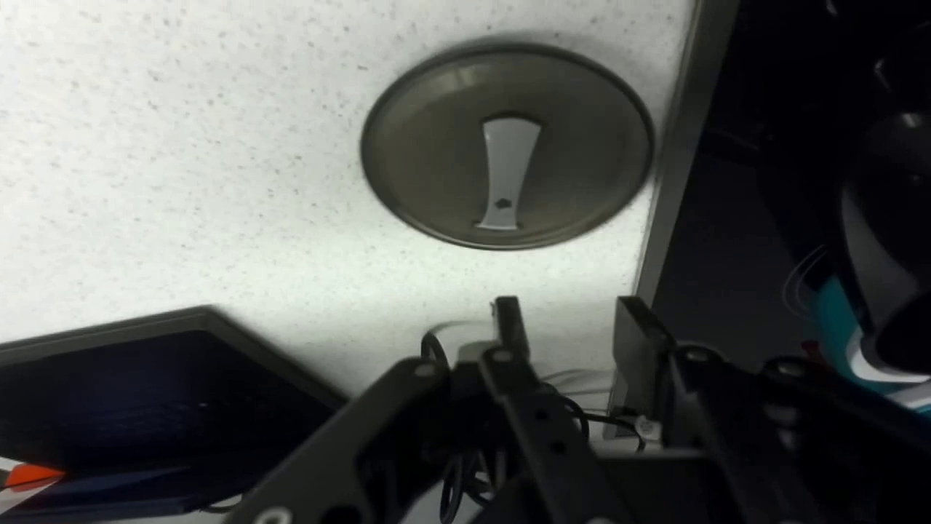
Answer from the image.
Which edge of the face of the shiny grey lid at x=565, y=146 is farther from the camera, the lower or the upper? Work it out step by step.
Normal (right, down, forward): (0.02, 0.84, -0.54)
Result: the lower edge
